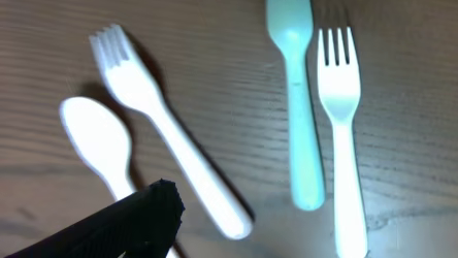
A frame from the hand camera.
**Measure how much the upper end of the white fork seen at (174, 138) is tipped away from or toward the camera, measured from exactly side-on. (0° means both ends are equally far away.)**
toward by 7°

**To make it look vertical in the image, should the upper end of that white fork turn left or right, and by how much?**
turn it right by 36°

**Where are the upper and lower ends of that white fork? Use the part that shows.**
(96, 32) and (246, 236)

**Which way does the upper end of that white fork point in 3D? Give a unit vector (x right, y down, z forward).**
[-0.55, -0.82, -0.18]

